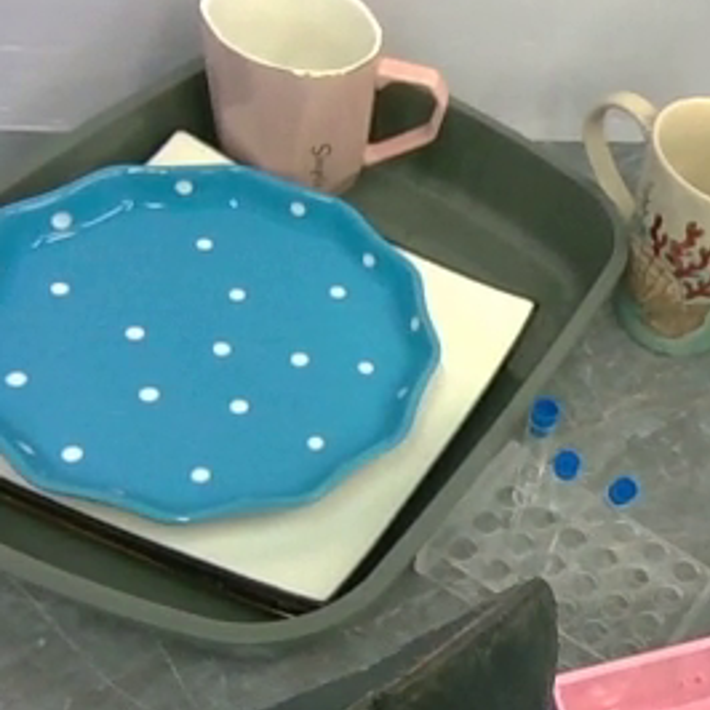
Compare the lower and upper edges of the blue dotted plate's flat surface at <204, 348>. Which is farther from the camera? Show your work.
Normal (right, down, forward): [0.04, -0.54, -0.84]
Result: upper
